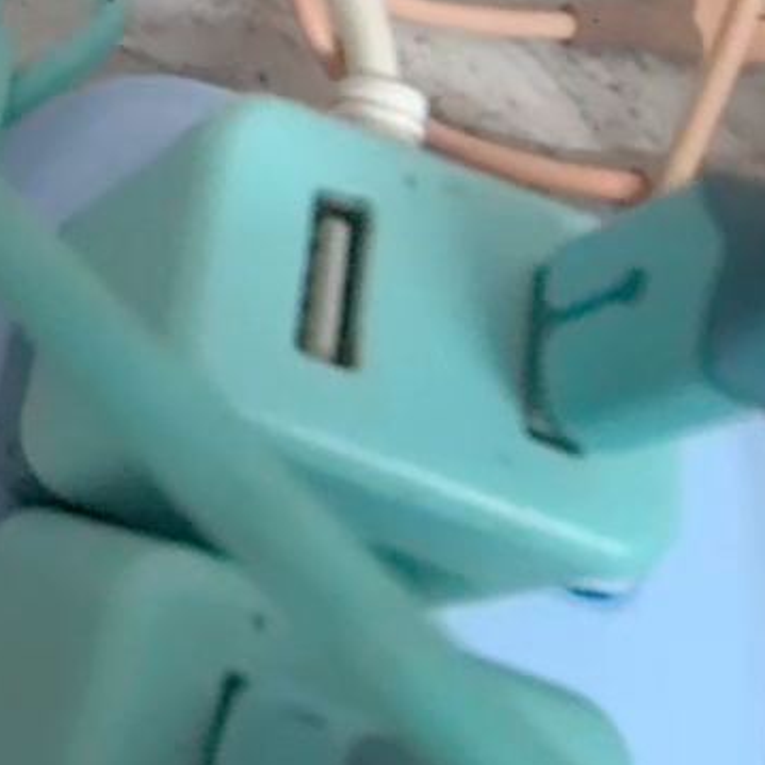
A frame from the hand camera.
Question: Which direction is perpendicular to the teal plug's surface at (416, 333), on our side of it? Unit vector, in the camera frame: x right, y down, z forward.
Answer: (0.47, -0.18, -0.86)

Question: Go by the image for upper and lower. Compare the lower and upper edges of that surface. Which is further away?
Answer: upper

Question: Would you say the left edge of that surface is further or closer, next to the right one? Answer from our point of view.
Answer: closer

